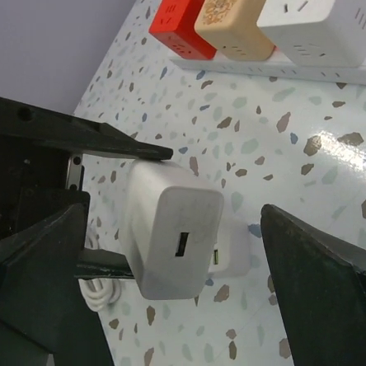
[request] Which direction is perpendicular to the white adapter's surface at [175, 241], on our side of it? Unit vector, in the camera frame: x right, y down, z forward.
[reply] [0.41, 0.25, -0.88]
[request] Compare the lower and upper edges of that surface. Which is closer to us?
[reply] Upper
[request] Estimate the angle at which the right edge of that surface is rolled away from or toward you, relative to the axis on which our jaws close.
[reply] 23 deg away
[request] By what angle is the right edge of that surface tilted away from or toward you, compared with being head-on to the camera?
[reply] 25 deg away
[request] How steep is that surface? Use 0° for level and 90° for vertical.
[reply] 77 deg
